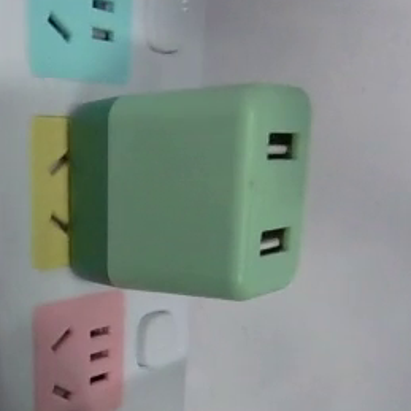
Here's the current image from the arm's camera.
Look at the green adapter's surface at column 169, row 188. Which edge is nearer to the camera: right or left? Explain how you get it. Normal (right, down, forward): [-0.39, 0.04, -0.92]
Result: Right
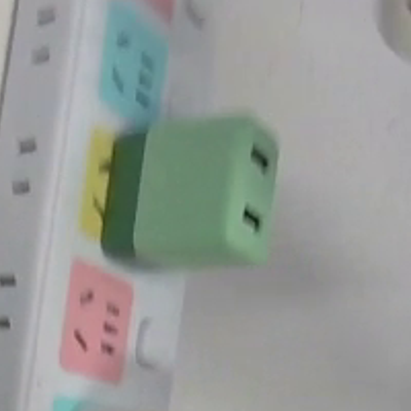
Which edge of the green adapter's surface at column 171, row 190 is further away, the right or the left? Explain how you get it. Normal (right, down, forward): [-0.47, -0.32, -0.82]
Result: Left
